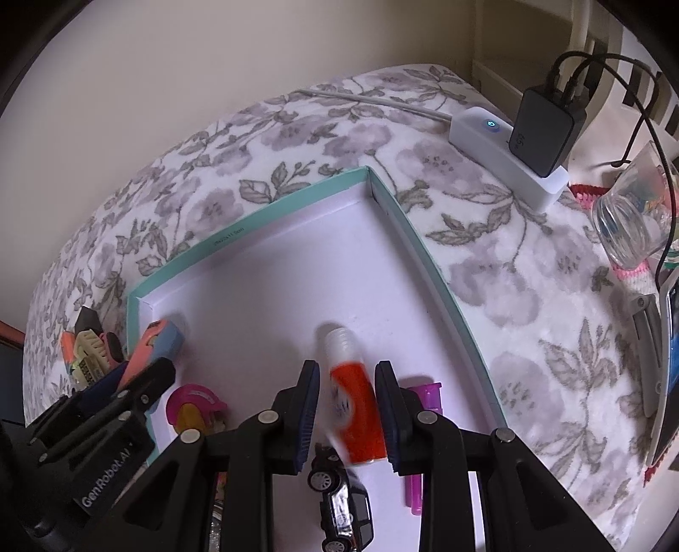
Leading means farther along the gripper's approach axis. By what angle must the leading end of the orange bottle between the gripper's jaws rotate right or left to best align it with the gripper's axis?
Turn it right by 12°
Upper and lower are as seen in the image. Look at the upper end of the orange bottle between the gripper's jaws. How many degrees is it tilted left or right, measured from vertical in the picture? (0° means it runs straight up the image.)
Left by 13°
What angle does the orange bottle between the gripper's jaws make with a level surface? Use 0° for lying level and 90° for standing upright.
22°
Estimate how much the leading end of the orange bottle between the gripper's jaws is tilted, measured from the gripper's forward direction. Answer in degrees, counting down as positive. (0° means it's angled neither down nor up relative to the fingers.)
-31
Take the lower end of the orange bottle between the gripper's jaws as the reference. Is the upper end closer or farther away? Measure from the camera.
Farther away
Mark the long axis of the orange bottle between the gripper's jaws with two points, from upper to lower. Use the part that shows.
x=338, y=328 and x=368, y=461
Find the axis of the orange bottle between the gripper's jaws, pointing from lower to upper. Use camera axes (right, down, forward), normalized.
(-0.17, -0.64, 0.75)
